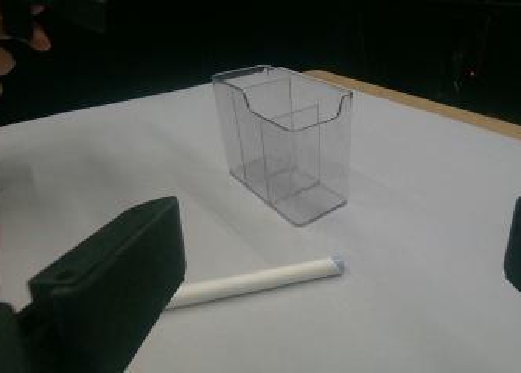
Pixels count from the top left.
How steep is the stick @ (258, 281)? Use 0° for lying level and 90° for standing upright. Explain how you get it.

Ends: right (343, 264); left (164, 300)
Axis, left to right (right, down, forward): (0.99, -0.16, 0.03)
Up: (-0.09, -0.84, -0.53)
Result: 2°.

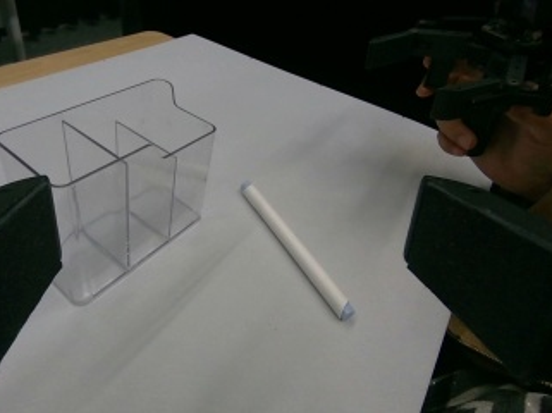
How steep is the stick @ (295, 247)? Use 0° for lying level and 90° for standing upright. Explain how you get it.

Ends: upper (244, 183); lower (350, 317)
Axis, lower to upper (right, down, forward): (-0.52, -0.64, 0.56)
Up: (0.23, -0.73, -0.64)
Result: 0°.

